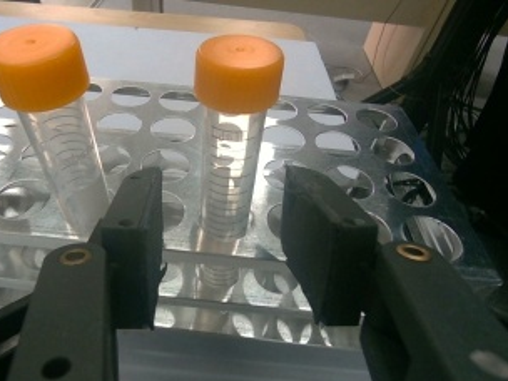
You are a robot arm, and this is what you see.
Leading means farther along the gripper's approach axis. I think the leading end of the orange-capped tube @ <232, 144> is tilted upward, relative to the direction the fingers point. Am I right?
Nope
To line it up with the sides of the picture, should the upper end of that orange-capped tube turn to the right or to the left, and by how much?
Turn it 6 degrees to the left
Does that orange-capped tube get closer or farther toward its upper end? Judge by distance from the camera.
Closer
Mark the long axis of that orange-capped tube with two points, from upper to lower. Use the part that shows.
<243, 35> and <221, 245>
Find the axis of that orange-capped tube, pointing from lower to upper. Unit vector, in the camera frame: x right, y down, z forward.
x=0.12, y=-0.70, z=-0.70
